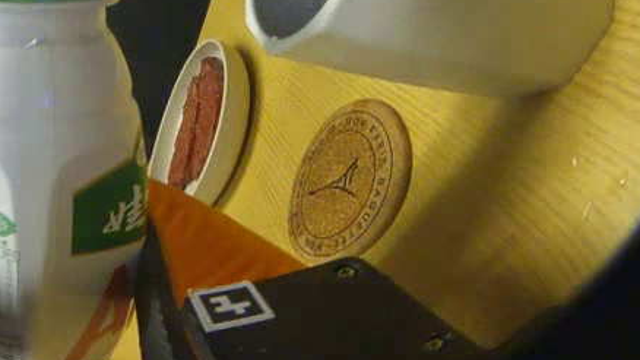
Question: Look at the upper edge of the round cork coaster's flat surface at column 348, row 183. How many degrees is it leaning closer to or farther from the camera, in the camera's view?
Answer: Farther by 7°.

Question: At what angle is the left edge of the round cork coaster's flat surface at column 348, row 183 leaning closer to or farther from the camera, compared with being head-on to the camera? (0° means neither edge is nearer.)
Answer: Farther by 52°.

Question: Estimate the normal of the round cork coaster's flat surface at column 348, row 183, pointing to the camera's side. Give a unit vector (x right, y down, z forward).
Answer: (-0.82, -0.09, -0.56)

